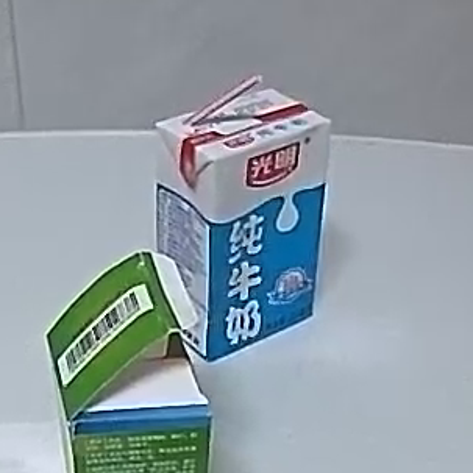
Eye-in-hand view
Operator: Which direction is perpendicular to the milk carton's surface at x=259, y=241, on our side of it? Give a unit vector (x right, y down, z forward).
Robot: [0.60, 0.46, -0.66]
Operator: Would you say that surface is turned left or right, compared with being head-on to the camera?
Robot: Right.
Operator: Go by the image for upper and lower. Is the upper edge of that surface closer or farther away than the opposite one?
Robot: Closer.
